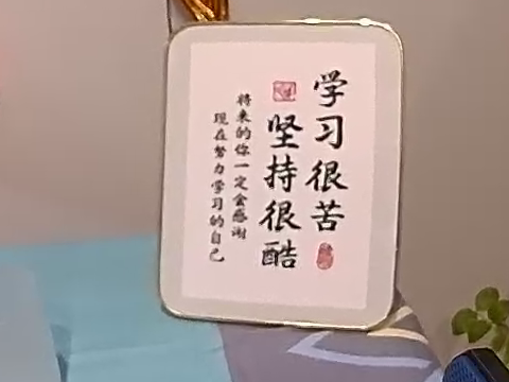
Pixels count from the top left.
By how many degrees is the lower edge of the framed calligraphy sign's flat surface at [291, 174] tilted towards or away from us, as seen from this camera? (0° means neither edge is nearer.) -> 0°
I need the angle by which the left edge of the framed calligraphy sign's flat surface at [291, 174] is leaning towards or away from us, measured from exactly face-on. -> 5° away from us
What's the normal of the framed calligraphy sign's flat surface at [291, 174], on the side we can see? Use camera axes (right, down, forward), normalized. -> [-0.15, 0.02, -0.99]
